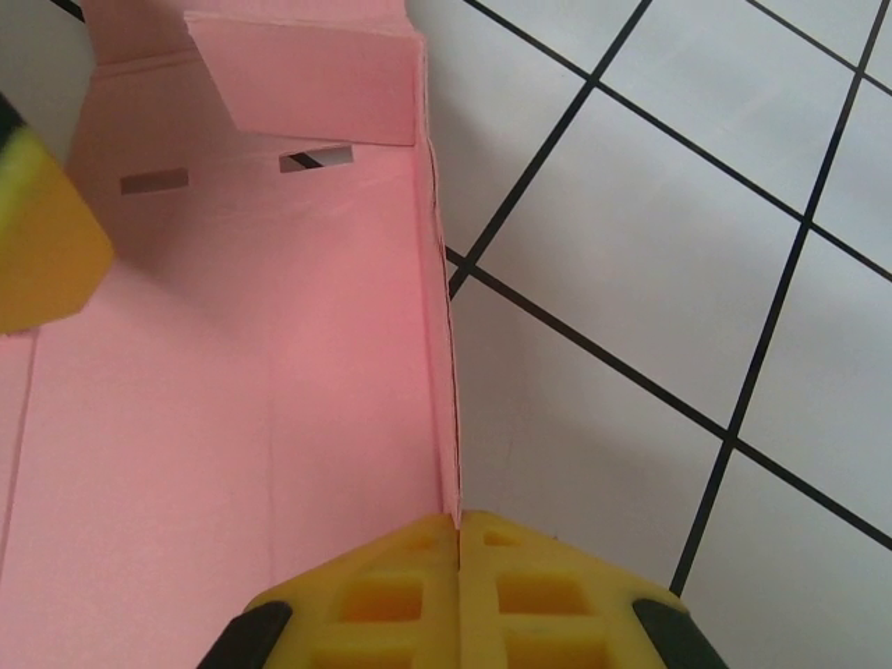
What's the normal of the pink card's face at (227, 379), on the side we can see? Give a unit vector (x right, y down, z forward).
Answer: (0.07, -0.32, -0.94)
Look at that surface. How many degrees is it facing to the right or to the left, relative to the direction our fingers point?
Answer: 7 degrees to the right
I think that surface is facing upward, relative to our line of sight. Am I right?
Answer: yes
